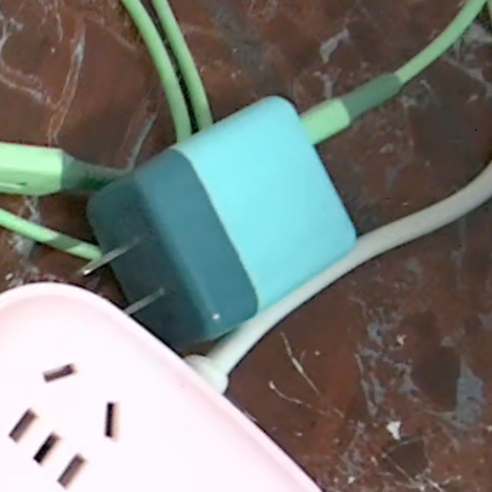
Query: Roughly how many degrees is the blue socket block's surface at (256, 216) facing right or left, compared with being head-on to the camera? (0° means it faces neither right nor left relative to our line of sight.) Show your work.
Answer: Normal (right, down, forward): x=0.62, y=-0.22, z=-0.76
Result: right by 40°
